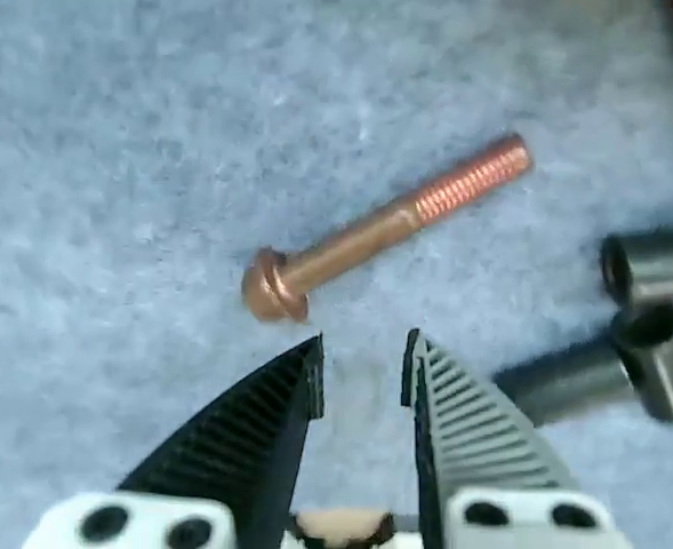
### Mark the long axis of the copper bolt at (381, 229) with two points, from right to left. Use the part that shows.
(527, 146) and (246, 306)

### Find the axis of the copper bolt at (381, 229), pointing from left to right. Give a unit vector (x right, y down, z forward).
x=0.83, y=-0.46, z=-0.31

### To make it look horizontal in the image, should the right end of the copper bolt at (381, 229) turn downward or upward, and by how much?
Turn it down by 30 deg

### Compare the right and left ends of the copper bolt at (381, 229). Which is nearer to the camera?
Right

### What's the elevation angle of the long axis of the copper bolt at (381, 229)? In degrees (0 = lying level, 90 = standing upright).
3 deg

